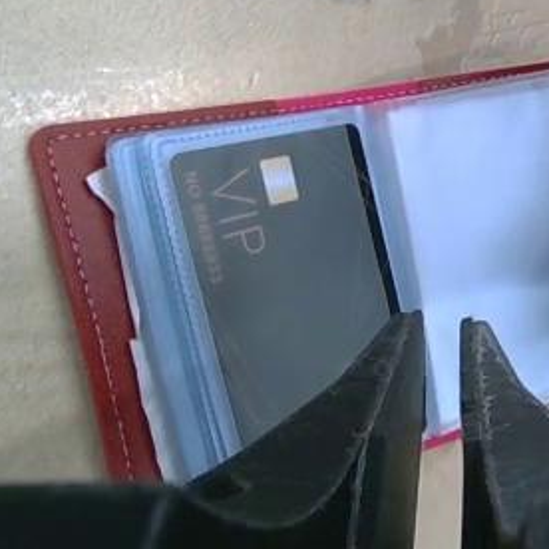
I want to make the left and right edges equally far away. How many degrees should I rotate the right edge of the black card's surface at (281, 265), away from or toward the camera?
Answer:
Turn it toward the camera by 33°.
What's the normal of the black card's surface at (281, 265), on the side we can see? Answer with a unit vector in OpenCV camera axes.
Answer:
x=0.53, y=-0.01, z=-0.85
